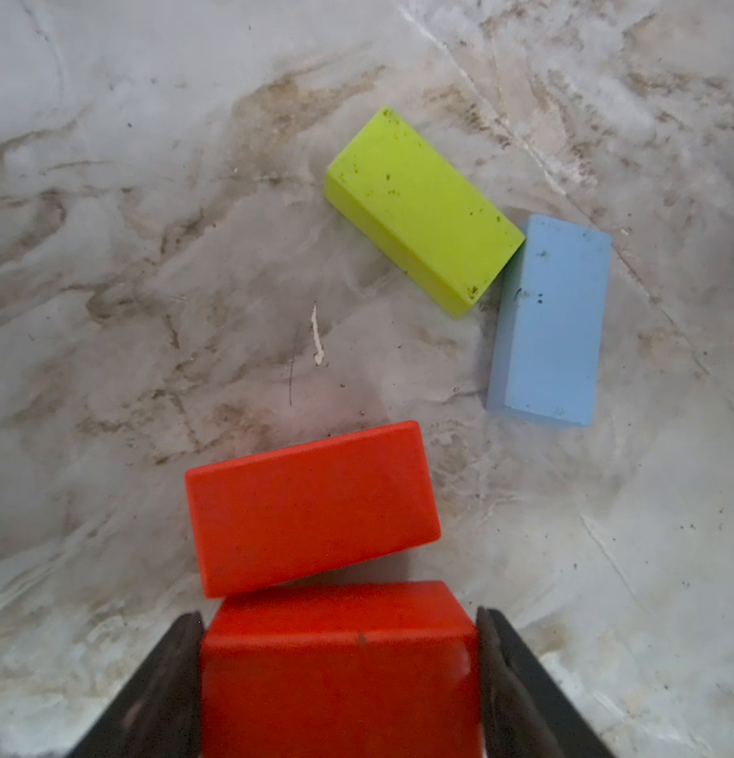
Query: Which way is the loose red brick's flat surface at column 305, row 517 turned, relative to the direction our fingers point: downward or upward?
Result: up
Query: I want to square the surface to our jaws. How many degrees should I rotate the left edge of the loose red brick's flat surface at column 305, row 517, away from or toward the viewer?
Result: turn it away from the viewer by 5 deg
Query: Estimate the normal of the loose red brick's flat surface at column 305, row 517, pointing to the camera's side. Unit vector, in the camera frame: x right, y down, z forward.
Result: [0.15, -0.13, -0.98]
